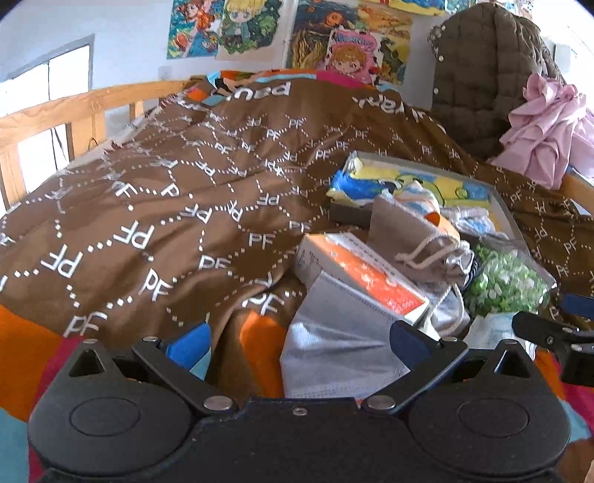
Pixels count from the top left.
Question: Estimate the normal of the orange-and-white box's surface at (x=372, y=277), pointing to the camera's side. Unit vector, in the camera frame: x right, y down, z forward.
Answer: (0.33, -0.84, -0.44)

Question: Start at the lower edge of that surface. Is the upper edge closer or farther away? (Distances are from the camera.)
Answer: farther away

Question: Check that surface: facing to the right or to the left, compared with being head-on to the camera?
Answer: right

